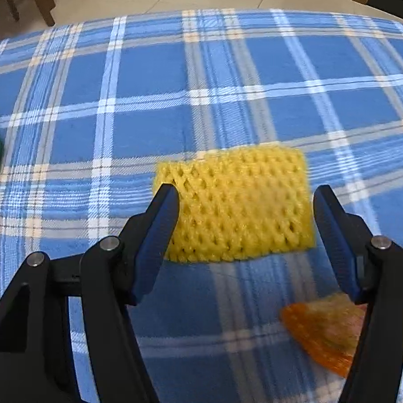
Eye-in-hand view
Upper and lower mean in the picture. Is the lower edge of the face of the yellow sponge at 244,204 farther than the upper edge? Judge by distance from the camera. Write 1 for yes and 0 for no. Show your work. Normal (right, down, forward): x=-0.05, y=-0.22, z=-0.97
Result: 0
